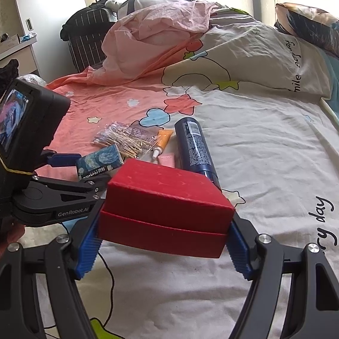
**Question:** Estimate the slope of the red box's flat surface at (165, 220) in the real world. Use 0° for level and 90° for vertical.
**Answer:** 54°

